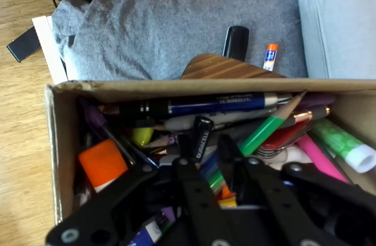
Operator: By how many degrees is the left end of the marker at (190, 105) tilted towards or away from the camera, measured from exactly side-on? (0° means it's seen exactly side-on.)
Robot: 3 degrees towards.
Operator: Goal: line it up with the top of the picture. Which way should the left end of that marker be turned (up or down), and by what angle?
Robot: Turn it 4 degrees up.
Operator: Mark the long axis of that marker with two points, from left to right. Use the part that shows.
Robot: (99, 111) and (291, 99)
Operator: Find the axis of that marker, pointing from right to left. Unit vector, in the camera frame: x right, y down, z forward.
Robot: (-1.00, 0.06, -0.03)
